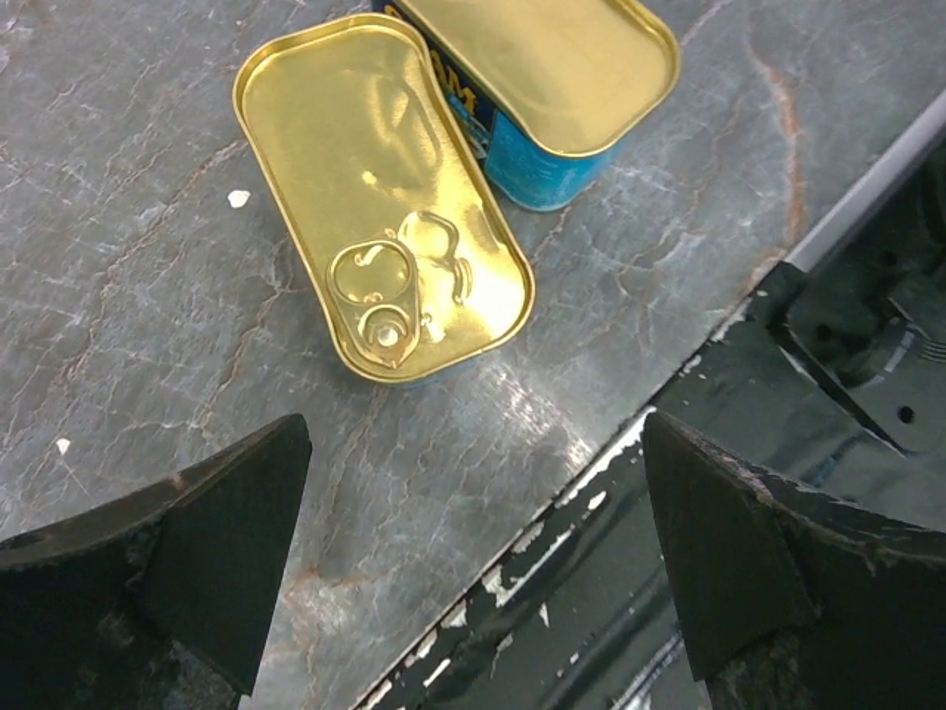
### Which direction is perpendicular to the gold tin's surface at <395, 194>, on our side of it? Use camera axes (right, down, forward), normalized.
[0.09, -0.15, -0.98]

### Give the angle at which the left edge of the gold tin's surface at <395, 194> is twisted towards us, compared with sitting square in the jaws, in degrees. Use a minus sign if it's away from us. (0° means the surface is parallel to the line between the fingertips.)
6

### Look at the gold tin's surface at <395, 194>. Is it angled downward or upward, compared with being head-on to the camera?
Up

